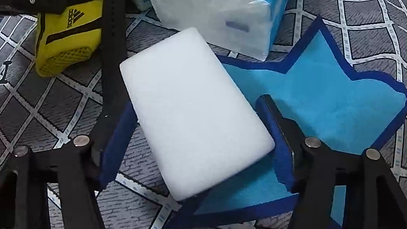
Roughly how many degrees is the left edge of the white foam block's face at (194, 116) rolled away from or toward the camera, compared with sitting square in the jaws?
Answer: 7 degrees away
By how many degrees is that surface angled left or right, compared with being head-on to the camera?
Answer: 8 degrees left
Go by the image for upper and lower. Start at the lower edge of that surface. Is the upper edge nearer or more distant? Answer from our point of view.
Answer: More distant
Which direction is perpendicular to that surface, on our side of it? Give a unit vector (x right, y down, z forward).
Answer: x=-0.09, y=-0.31, z=-0.95
